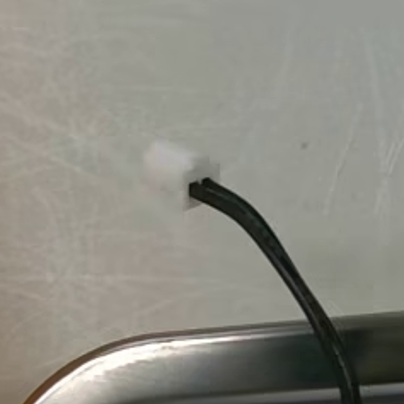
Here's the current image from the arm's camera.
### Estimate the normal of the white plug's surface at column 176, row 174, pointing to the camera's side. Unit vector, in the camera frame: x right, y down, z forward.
(-0.15, -0.13, -0.98)

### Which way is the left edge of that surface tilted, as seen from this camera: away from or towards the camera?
Away

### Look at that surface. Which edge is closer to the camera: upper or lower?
Lower

